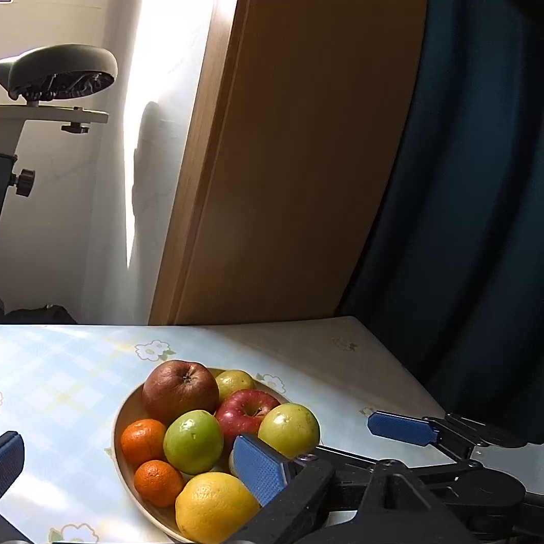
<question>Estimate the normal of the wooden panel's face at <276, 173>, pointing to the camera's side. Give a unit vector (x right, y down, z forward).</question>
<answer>(0.51, 0.48, -0.71)</answer>
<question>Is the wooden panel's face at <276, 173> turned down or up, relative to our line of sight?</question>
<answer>down</answer>
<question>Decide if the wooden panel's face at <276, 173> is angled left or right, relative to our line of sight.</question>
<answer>right</answer>
